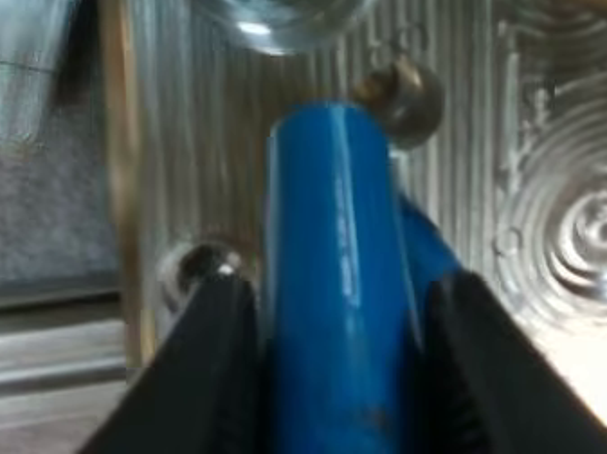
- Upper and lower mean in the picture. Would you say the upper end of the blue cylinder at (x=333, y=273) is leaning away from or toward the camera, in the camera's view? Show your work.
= Ends: upper (x=330, y=105); lower (x=335, y=453)
Axis, lower to upper (right, down, forward): [0.02, -0.60, 0.80]
Result: away from the camera
